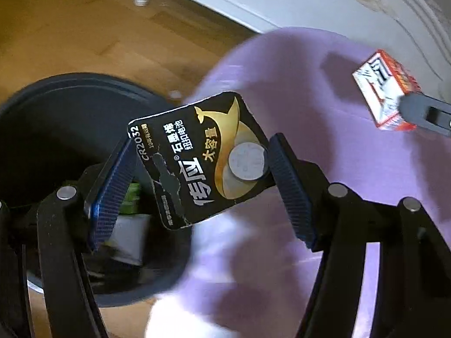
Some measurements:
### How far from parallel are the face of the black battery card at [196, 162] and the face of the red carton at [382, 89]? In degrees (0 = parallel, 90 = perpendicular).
64 degrees.

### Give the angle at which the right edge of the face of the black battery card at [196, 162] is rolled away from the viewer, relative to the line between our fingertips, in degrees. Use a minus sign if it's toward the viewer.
-2

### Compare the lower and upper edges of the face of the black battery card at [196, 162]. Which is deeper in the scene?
The upper edge.

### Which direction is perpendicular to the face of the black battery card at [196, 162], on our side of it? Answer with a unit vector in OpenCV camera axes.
[0.07, -0.23, -0.97]

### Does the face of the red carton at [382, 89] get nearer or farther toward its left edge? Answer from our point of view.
Farther.

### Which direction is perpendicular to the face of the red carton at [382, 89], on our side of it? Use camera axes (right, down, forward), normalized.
[-0.86, -0.04, -0.51]

